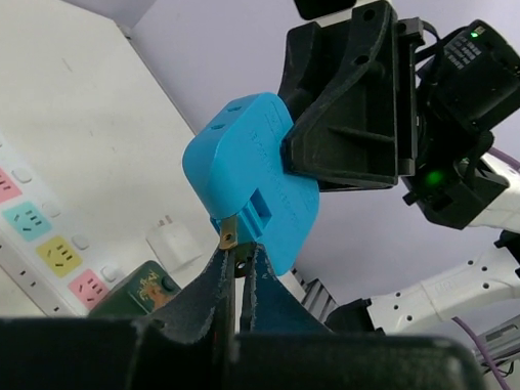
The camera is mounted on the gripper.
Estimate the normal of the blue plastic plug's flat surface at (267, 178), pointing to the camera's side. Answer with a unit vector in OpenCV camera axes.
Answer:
x=0.79, y=-0.09, z=-0.61
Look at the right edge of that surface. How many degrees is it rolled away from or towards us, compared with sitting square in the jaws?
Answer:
away from us by 53°
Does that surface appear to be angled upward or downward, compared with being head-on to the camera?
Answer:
upward
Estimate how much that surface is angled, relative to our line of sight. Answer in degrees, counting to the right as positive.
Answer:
54
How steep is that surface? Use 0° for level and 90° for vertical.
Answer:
31°
